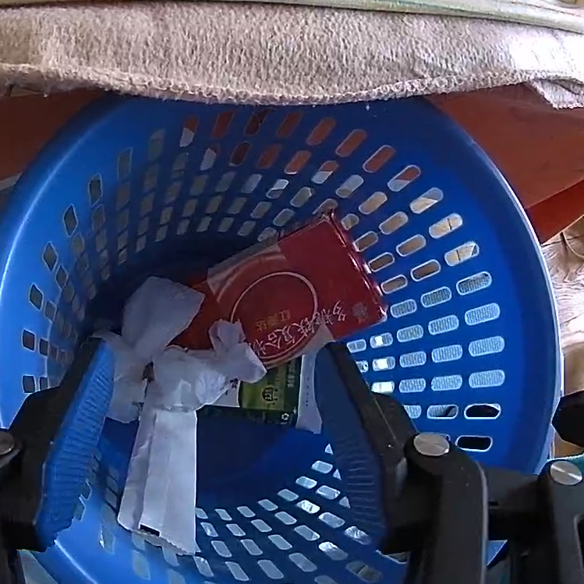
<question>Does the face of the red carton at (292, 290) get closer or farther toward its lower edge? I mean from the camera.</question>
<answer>farther</answer>
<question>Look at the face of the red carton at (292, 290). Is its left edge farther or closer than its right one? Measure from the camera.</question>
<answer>farther</answer>
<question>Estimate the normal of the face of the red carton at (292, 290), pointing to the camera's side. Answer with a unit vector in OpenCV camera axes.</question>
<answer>[-0.25, 0.34, -0.91]</answer>
